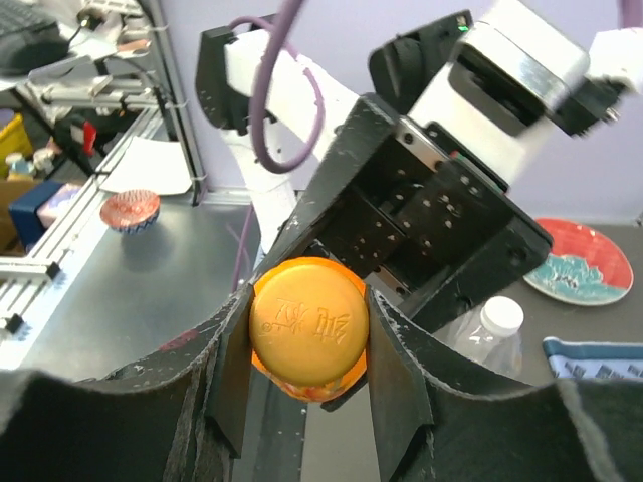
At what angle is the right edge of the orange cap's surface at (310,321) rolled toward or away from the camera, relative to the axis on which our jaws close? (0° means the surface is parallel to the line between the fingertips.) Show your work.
Normal (right, down, forward): (0.00, -0.17, -0.99)
Line between the fingertips: (1.00, 0.01, 0.01)
Result: 1 degree toward

